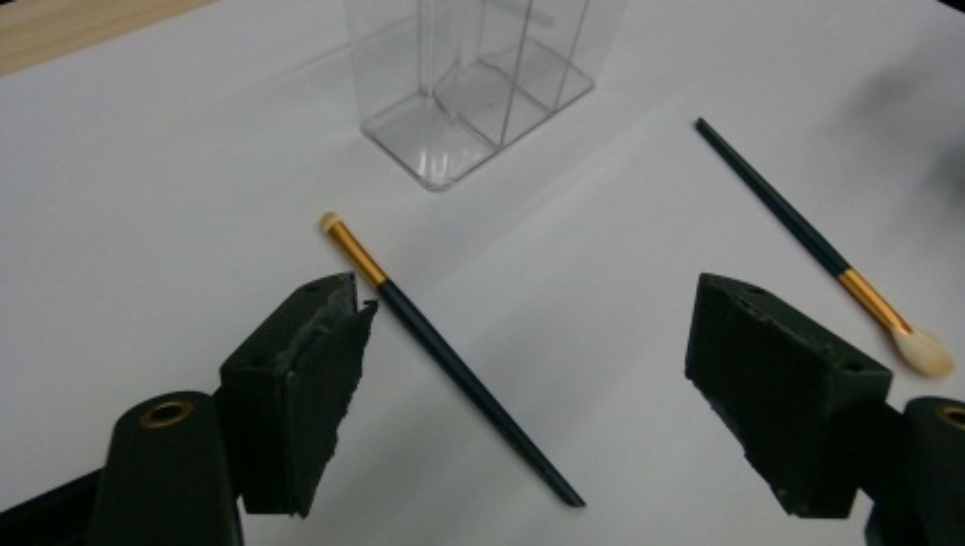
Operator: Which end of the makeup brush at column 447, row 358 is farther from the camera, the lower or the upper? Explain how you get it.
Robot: Ends: lower column 579, row 510; upper column 323, row 215
Axis, upper to lower (right, down, forward): x=0.66, y=0.69, z=-0.29
Result: upper
